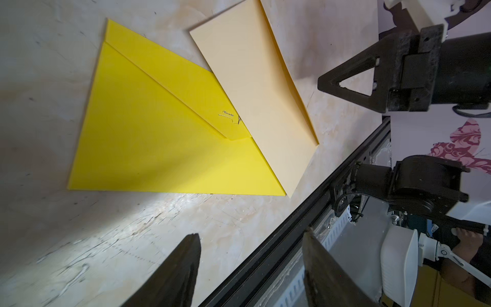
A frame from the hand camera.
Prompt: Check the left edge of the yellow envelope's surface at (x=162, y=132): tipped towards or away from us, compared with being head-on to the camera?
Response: towards

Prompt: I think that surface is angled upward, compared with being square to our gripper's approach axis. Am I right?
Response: yes

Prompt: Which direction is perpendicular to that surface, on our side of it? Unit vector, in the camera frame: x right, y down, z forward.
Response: (0.62, 0.09, -0.78)

